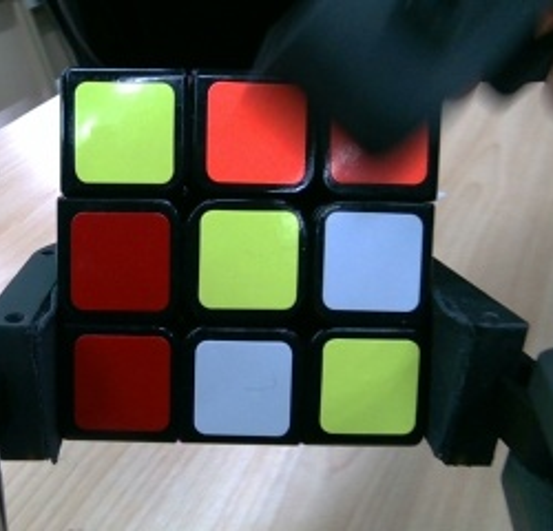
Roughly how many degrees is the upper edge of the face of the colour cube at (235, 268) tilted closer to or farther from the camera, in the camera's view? Closer by 4 degrees.
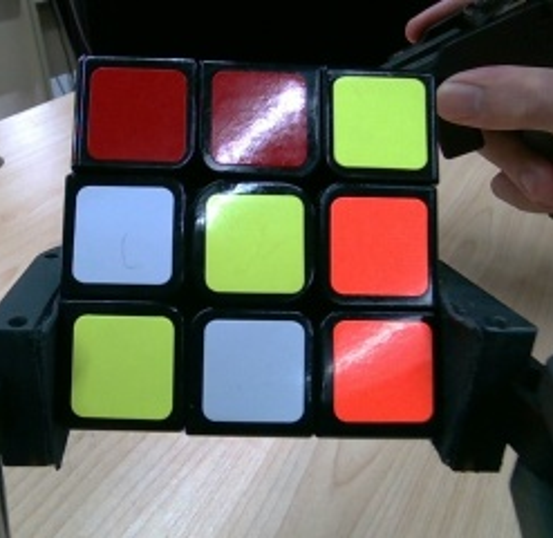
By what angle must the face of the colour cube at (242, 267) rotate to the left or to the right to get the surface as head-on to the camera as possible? Turn it left by 8 degrees.
